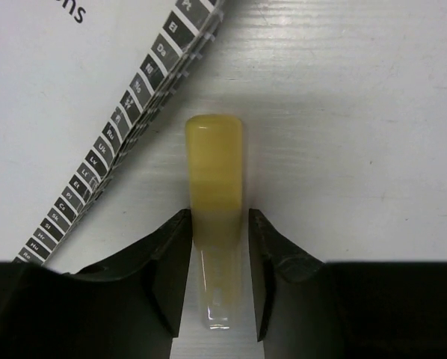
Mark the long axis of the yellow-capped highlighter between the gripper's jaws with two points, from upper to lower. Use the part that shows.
(212, 115) and (222, 329)
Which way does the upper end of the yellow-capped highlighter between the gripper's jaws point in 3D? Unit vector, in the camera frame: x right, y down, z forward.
x=-0.03, y=-0.93, z=-0.37
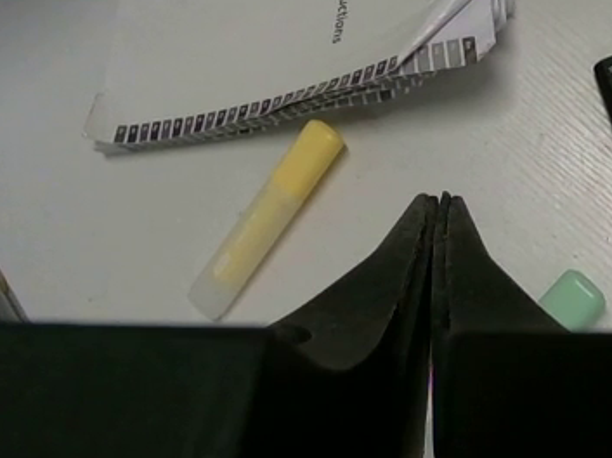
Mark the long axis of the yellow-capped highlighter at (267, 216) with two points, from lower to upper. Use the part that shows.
(198, 311) and (331, 128)
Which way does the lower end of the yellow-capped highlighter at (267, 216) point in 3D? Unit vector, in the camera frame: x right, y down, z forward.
x=-0.56, y=0.80, z=0.21
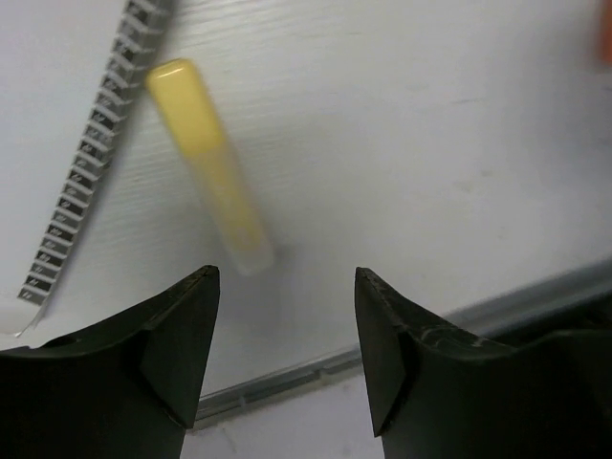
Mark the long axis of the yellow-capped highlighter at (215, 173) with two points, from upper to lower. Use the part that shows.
(166, 63) and (259, 270)
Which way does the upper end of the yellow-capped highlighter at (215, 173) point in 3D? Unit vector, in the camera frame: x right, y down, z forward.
x=-0.26, y=-0.78, z=-0.57
